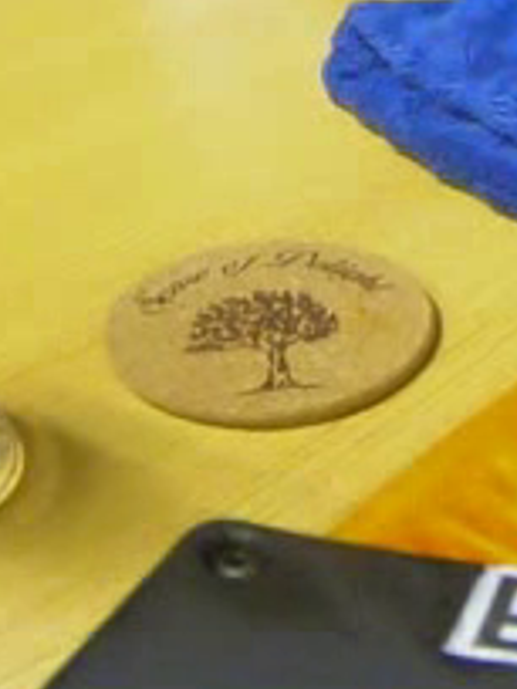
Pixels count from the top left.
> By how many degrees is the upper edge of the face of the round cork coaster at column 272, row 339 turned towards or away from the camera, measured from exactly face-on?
away from the camera by 54 degrees
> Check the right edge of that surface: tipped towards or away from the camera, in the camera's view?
towards the camera
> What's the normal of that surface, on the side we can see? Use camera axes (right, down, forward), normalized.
[-0.23, -0.79, -0.57]
